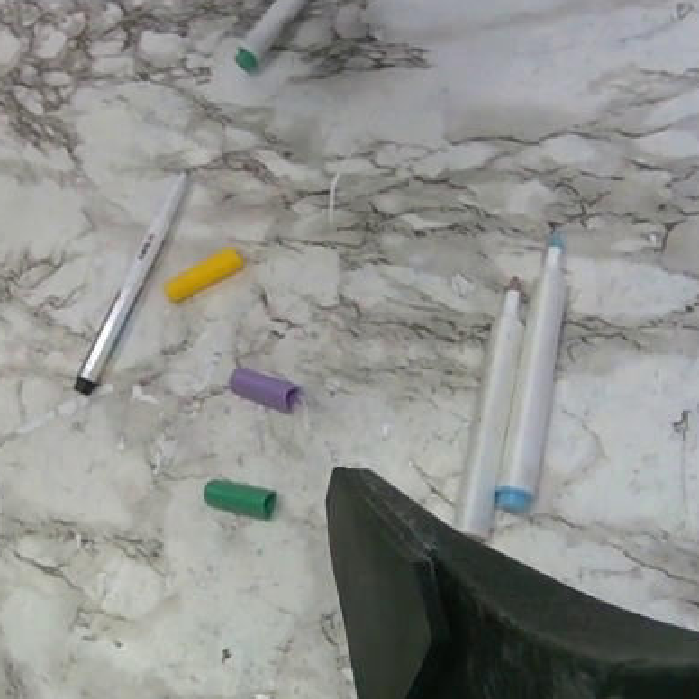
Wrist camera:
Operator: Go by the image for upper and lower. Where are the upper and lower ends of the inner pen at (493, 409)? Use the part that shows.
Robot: (516, 281) and (469, 534)
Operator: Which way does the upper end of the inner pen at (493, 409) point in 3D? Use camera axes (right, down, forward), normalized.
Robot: [0.20, -0.95, 0.25]
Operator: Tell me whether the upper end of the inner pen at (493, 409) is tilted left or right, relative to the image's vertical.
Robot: Right
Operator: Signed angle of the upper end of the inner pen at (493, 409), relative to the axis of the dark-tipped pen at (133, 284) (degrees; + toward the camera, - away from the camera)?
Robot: 2
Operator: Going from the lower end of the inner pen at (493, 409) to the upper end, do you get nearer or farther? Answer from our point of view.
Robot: Farther
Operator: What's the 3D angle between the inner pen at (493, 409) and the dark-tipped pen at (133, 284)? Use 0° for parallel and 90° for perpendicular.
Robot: 10°
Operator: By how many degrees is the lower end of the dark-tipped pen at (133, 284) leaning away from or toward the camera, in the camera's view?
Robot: Toward the camera by 13°
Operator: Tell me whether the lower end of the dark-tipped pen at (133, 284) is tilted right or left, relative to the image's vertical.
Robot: Left
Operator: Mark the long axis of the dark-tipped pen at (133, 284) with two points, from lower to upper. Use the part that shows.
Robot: (82, 392) and (186, 173)
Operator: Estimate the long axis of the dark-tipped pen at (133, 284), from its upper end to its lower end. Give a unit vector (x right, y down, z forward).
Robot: [-0.37, 0.89, -0.26]
